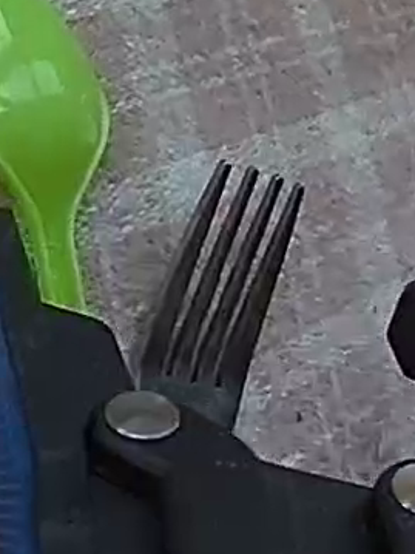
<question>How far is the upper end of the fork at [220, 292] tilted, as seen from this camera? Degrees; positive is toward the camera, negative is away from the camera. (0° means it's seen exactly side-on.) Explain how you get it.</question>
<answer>Ends: upper [256, 169]; lower [179, 414]
Axis, lower to upper (right, down, forward): (0.28, -0.96, 0.06)
Result: -3</answer>
